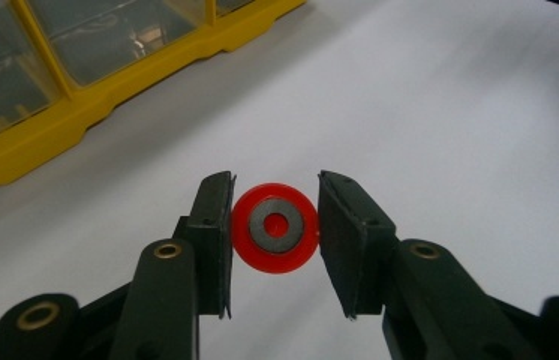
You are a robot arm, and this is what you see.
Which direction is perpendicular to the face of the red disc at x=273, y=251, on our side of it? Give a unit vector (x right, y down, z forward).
[0.02, 0.07, -1.00]
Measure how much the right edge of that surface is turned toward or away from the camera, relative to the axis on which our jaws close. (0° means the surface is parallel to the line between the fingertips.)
5° toward
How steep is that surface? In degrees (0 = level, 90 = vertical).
37°
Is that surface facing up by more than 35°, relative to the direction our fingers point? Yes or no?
no
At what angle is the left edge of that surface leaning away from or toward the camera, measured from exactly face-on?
0°
